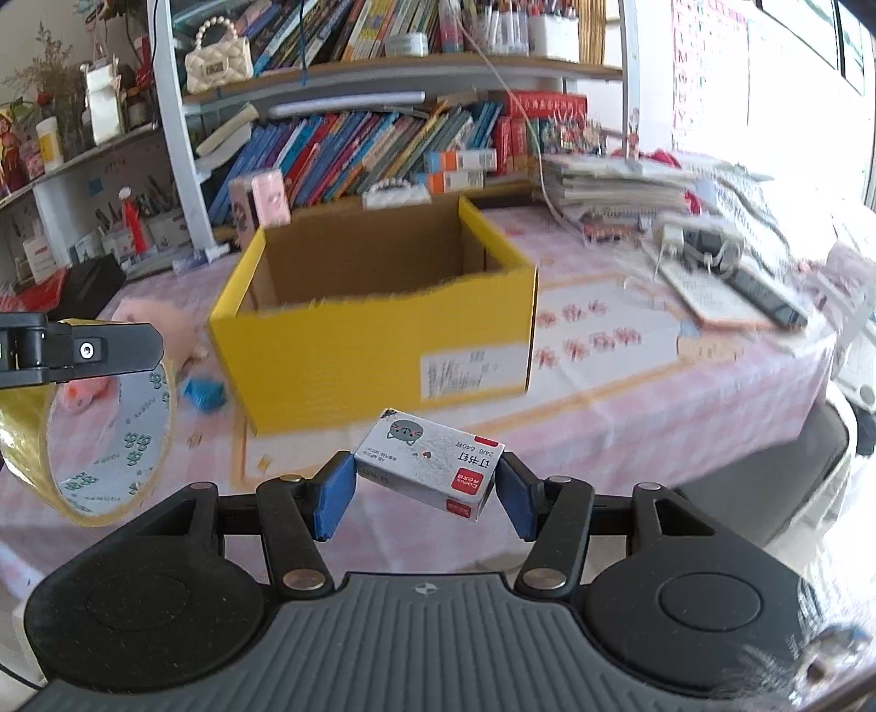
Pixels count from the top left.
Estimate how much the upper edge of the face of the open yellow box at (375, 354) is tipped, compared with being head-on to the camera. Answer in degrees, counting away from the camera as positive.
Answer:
-33
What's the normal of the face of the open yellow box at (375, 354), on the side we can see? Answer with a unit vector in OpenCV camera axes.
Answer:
x=0.22, y=0.55, z=-0.81
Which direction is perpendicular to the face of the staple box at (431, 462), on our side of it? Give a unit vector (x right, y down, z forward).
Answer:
x=-0.06, y=-0.82, z=-0.57
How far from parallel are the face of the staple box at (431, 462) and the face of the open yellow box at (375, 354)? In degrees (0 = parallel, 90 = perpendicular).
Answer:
90 degrees
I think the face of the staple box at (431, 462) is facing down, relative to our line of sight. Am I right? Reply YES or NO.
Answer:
NO
